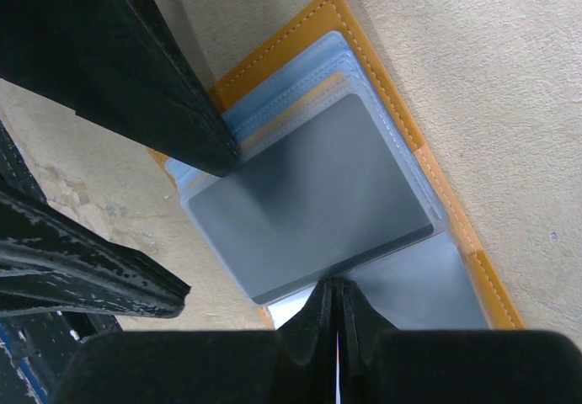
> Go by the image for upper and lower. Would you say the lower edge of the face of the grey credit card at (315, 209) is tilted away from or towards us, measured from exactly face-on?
Away
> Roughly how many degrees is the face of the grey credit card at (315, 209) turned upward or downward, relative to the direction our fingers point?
24° up
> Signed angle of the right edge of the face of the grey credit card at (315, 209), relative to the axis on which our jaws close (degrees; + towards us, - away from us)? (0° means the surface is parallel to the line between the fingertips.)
15
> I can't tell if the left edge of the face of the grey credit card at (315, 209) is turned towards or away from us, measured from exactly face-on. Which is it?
Away
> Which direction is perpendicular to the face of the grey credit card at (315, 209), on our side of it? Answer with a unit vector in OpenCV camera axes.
(-0.37, 0.30, -0.88)
